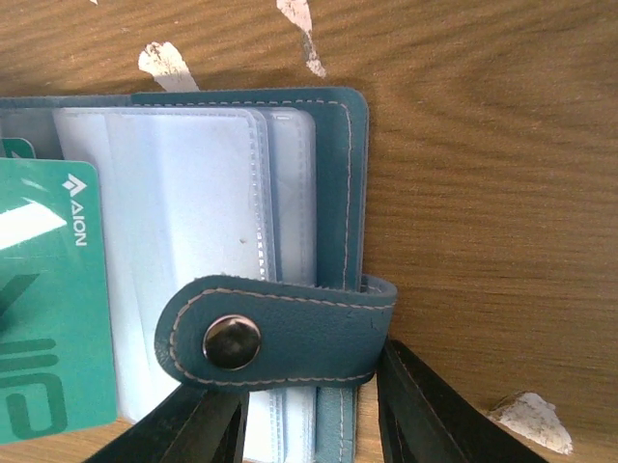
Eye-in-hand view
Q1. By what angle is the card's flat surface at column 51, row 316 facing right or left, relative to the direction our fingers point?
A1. right by 30°

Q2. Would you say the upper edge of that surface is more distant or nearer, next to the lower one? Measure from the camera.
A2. nearer

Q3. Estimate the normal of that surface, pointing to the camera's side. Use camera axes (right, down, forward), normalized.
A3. x=0.49, y=0.22, z=-0.85

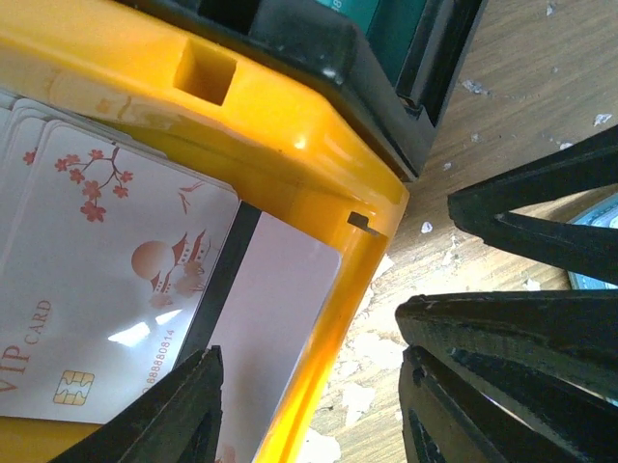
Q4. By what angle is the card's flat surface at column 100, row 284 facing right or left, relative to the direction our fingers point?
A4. right by 16°

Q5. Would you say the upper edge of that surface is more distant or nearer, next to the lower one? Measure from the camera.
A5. nearer

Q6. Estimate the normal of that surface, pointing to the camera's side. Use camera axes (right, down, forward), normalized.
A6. x=0.27, y=0.18, z=-0.95

